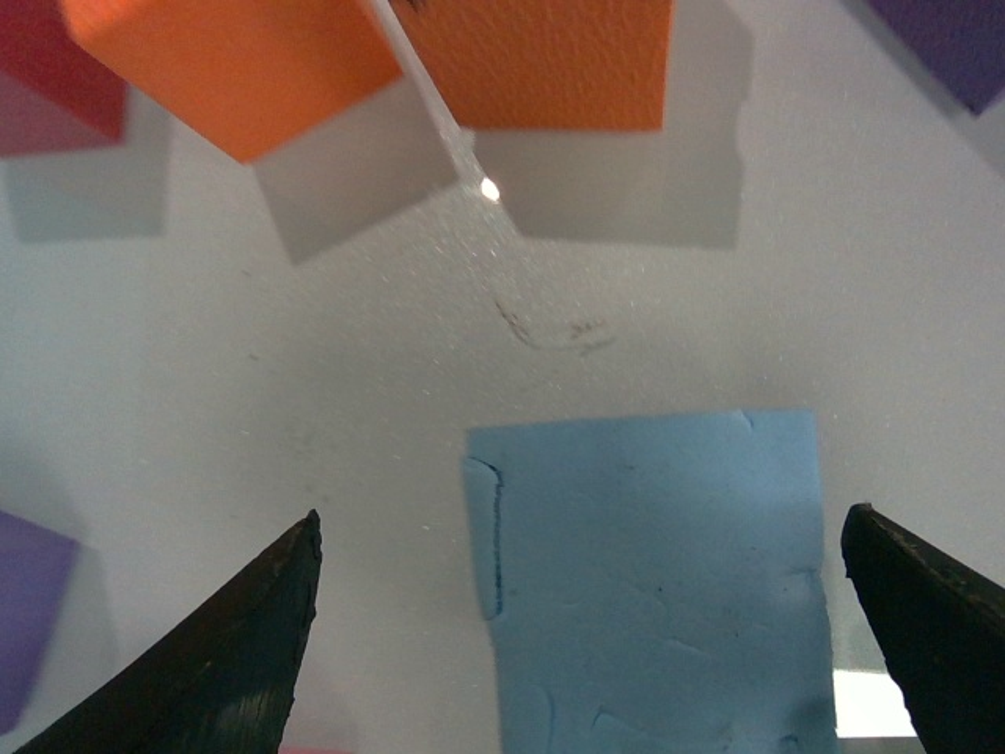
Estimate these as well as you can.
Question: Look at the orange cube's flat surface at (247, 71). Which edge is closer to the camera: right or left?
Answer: the left edge

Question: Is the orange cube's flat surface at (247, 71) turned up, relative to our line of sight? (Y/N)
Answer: N

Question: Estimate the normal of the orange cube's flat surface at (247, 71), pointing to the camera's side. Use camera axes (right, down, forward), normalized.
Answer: [0.39, 0.90, -0.18]

